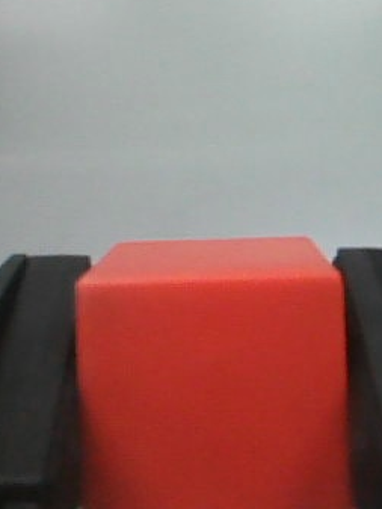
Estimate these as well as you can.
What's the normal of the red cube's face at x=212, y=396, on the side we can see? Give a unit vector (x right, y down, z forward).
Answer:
x=0.01, y=0.23, z=-0.97
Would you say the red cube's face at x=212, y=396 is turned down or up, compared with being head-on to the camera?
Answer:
down
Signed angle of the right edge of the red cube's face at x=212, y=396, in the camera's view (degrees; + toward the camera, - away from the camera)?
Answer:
-2
